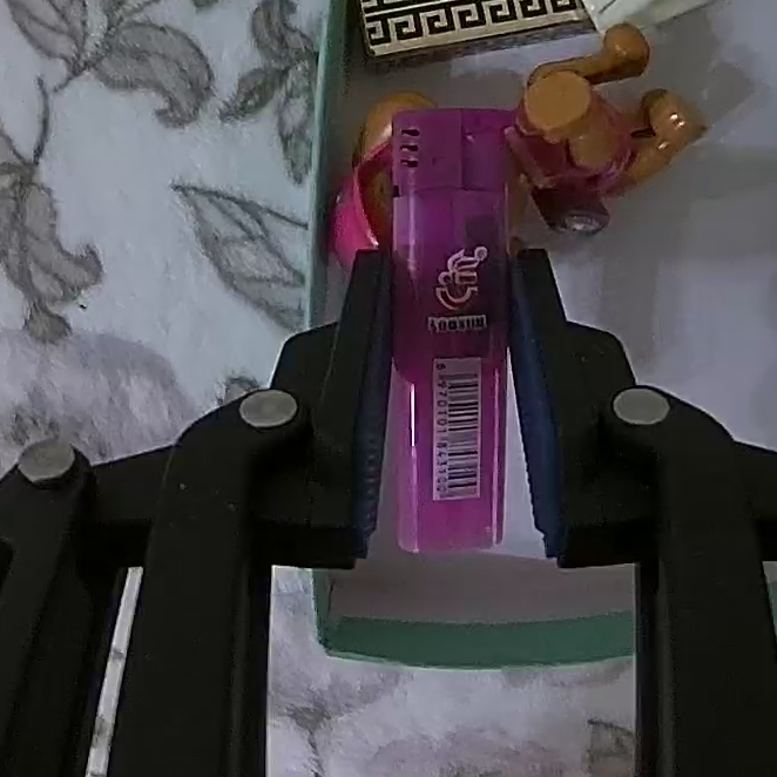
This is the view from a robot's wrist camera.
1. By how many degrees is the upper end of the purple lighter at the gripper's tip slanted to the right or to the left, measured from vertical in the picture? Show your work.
Ends: upper column 450, row 107; lower column 450, row 552
Result: 0°
